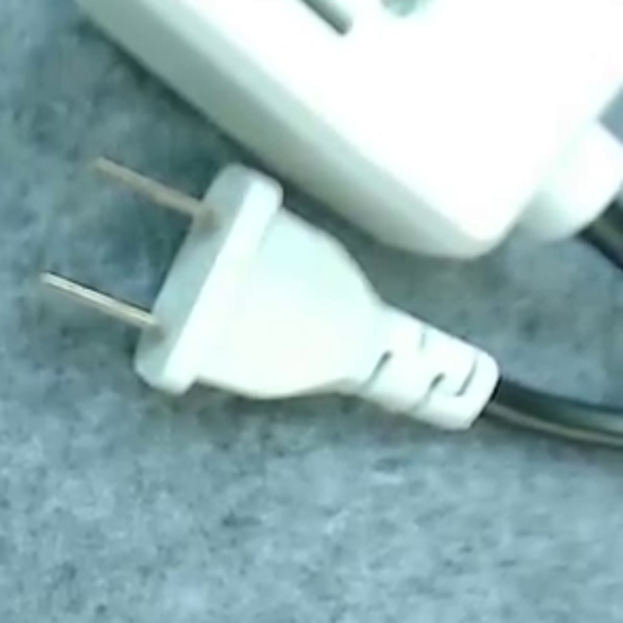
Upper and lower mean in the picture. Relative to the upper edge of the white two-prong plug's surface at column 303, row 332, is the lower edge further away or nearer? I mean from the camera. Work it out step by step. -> Normal (right, down, forward): [0.50, 0.20, -0.84]
Result: further away
